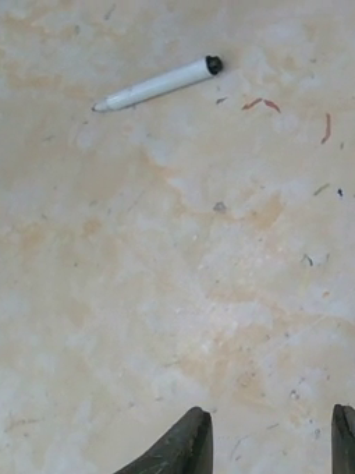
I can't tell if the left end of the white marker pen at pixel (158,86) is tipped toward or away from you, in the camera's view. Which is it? Away
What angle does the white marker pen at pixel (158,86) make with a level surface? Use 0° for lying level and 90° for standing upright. 2°
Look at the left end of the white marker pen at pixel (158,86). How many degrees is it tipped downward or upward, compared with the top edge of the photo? 20° down
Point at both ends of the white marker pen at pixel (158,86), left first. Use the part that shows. (94,109) and (222,62)
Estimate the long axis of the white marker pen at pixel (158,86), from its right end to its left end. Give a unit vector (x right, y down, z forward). x=-0.80, y=0.19, z=0.57
